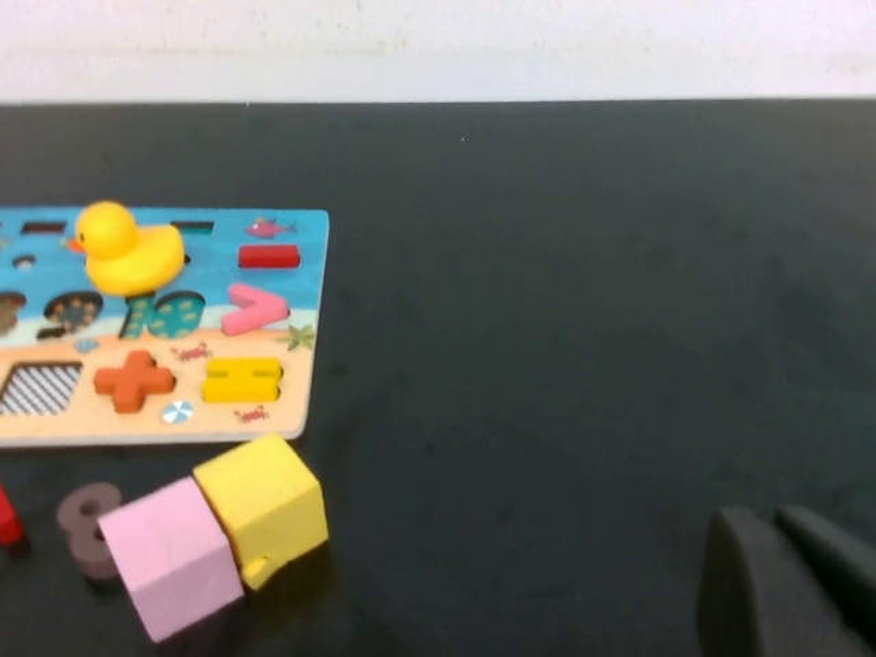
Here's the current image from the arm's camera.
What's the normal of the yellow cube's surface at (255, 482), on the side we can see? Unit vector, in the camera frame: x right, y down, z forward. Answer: x=0.06, y=-0.74, z=-0.67
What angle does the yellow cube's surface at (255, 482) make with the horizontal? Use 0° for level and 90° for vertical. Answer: 2°
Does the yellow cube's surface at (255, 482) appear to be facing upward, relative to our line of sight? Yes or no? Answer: yes
